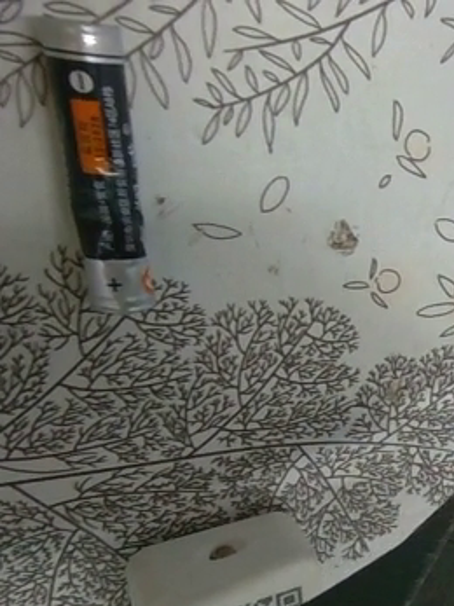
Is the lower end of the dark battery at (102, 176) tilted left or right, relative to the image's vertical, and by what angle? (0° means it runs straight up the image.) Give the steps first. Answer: Ends: lower (123, 313); upper (78, 21)
Result: right by 9°
